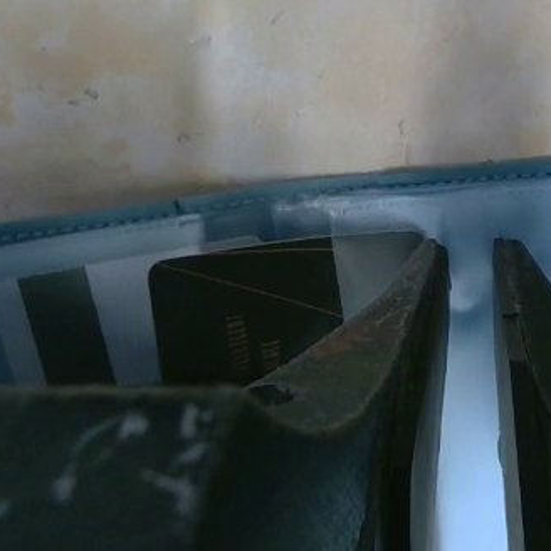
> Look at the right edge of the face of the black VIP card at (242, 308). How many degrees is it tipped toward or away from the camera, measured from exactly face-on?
toward the camera by 11 degrees
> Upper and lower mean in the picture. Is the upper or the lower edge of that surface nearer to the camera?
the upper edge
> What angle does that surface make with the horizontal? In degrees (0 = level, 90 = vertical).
13 degrees
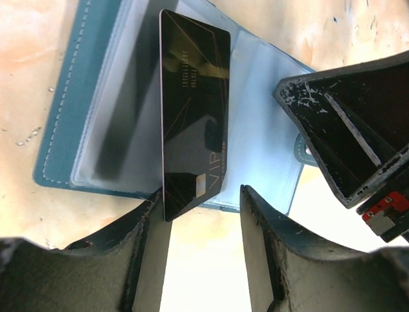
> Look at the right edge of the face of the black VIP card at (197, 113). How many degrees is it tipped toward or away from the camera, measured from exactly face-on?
away from the camera by 47 degrees
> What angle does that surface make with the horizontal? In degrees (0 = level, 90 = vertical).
19 degrees
